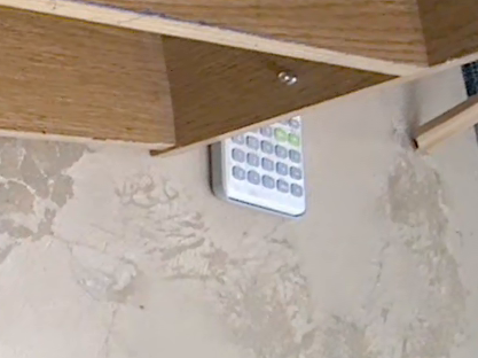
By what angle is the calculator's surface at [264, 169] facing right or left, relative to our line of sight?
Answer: Right by 51°
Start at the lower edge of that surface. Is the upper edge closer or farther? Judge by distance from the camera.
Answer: Farther
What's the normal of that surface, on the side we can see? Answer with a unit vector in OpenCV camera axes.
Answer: x=0.74, y=-0.20, z=-0.64
